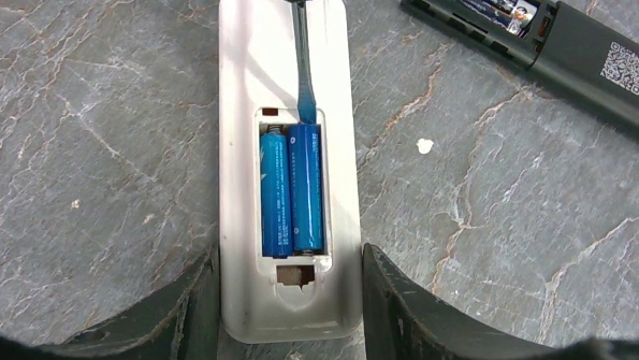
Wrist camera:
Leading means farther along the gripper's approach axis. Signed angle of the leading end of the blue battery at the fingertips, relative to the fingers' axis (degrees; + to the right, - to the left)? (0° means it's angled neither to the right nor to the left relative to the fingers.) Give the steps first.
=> Ends: upper (306,123); lower (307,252)
Axis, lower to upper (right, down, forward): [-0.02, -0.98, 0.19]
Fingers: [-0.03, -0.72, 0.69]
Result: 0
